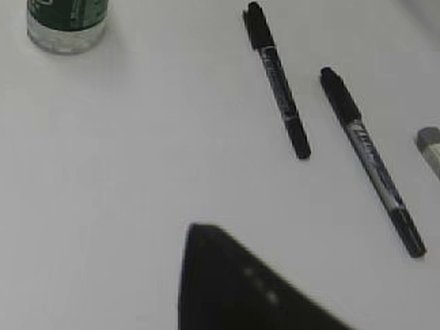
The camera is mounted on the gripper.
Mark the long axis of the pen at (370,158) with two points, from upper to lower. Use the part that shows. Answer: (324,68) and (420,256)
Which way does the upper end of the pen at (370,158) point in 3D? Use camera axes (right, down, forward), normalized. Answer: (-0.25, -0.82, 0.51)
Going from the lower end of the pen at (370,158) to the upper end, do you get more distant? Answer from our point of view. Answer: yes
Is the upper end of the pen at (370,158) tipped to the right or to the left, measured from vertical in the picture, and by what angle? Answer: to the left by 27°
